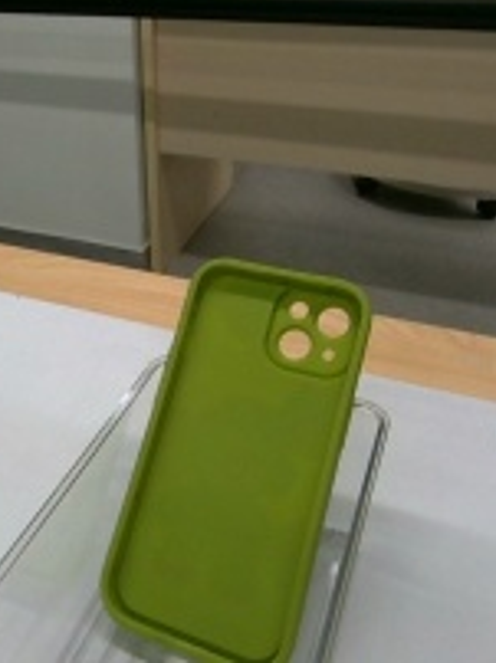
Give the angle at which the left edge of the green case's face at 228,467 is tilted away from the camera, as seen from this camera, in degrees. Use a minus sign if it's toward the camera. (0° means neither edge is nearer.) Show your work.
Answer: Normal (right, down, forward): (-0.14, -0.28, -0.95)
Result: 10
